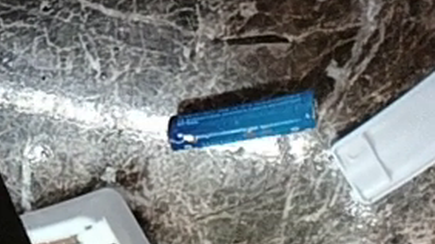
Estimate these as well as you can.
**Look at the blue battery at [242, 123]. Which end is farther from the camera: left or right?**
left

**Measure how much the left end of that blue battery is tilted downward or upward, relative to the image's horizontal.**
down by 10°

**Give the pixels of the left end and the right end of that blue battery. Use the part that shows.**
[168, 134] and [315, 109]

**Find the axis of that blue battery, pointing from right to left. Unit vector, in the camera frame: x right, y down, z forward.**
[-0.97, 0.11, 0.23]

